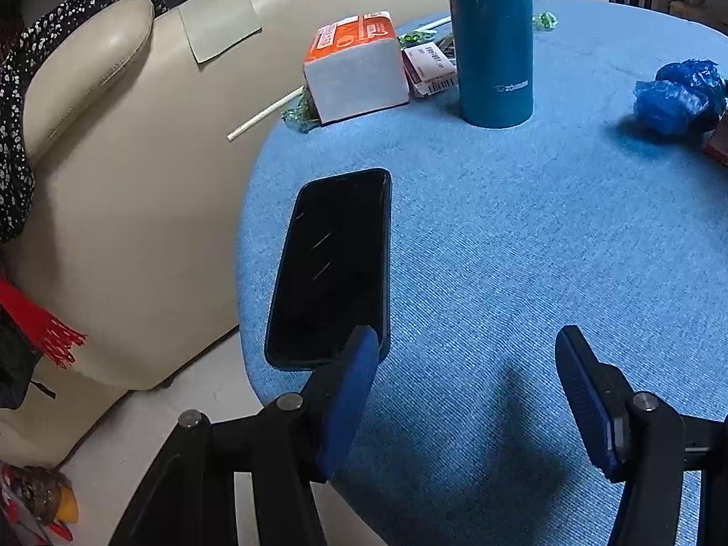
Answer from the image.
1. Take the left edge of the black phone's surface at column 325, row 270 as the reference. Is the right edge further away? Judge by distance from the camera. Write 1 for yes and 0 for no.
0
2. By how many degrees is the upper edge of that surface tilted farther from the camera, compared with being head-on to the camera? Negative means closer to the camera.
37
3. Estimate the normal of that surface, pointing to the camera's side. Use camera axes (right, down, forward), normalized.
[-0.29, -0.55, -0.78]
